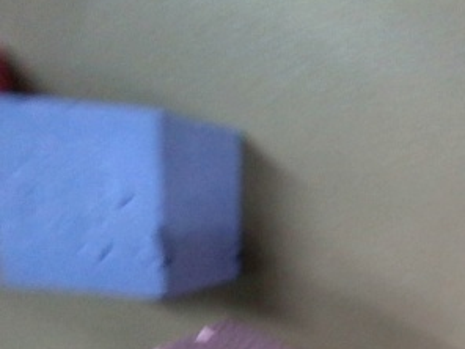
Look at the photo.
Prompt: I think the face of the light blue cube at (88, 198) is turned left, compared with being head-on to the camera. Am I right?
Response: yes

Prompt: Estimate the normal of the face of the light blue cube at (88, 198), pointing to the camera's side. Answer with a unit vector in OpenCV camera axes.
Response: x=-0.42, y=-0.03, z=-0.90

